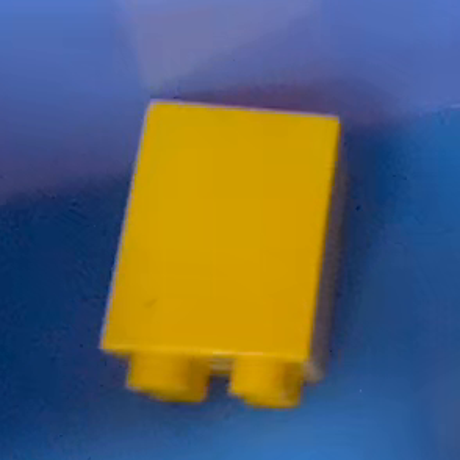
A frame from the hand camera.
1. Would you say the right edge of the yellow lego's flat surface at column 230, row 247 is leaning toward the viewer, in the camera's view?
Yes.
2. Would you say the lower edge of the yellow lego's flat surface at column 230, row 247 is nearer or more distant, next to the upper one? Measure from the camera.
Nearer.
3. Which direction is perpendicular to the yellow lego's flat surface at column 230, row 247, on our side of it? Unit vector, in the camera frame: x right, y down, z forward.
x=-0.15, y=-0.17, z=-0.97
